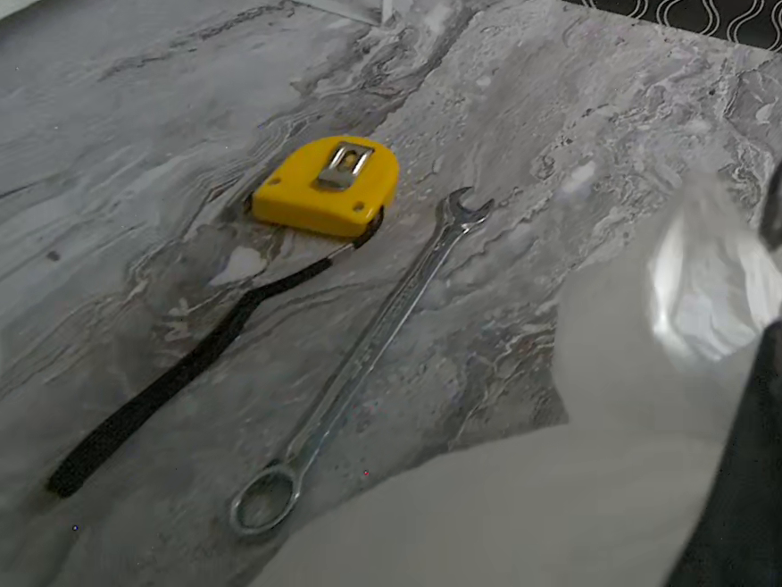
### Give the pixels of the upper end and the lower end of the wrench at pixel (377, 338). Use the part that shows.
(476, 192) and (241, 535)

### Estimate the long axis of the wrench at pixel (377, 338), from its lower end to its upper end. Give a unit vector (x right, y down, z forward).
(0.46, -0.75, 0.48)

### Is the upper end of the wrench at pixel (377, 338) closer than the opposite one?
No

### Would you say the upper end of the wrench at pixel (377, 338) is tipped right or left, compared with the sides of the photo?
Right

